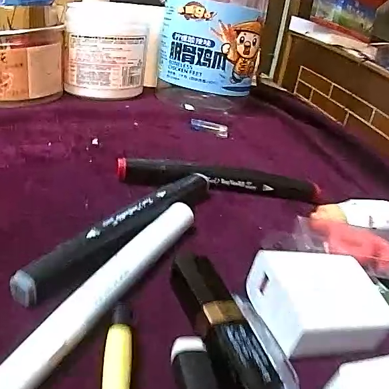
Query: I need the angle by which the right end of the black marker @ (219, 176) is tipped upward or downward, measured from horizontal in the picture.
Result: 8° downward
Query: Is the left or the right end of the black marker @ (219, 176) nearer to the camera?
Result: The left end
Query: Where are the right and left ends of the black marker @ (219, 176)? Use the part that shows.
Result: (319, 195) and (117, 167)
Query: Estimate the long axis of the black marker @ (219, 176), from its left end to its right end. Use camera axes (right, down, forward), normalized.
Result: x=0.95, y=0.08, z=0.29
